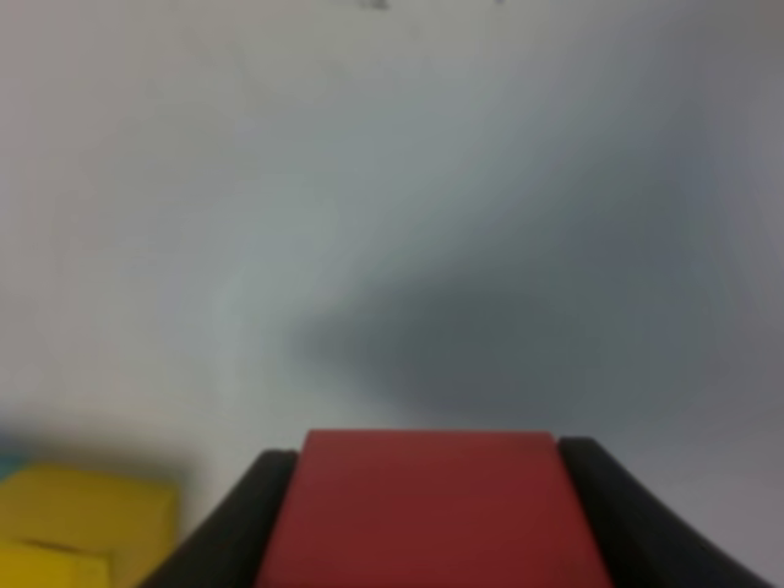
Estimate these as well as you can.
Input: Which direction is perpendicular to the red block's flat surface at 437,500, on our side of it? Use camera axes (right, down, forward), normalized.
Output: x=0.02, y=-0.94, z=-0.35
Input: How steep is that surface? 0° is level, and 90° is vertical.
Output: 74 degrees
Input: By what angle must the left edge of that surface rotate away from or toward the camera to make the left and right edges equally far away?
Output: turn it away from the camera by 5 degrees
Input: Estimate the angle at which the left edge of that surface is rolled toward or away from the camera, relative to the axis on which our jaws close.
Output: 0 degrees
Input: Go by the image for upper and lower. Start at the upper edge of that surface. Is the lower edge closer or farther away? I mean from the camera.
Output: closer
